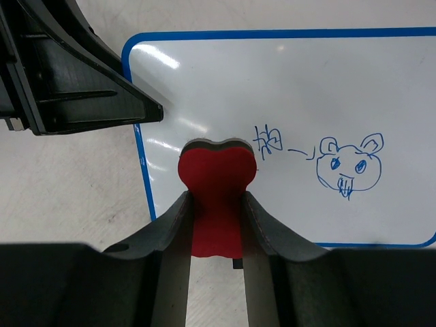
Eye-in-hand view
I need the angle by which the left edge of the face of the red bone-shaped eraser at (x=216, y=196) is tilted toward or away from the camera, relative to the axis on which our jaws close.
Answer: 2 degrees toward
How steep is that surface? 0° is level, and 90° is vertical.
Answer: 37 degrees
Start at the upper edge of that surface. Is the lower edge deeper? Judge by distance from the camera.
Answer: yep
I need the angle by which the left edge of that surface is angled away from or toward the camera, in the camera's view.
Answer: 1 degree toward
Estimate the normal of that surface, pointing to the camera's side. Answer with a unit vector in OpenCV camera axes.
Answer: [0.02, 0.46, -0.89]
